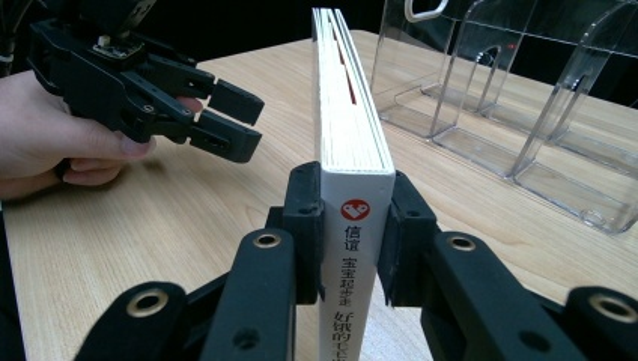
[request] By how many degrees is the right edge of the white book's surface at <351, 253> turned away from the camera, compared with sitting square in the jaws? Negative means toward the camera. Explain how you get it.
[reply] Normal (right, down, forward): x=0.03, y=0.50, z=-0.86
Line between the fingertips: x=1.00, y=0.01, z=0.01
Result: 2
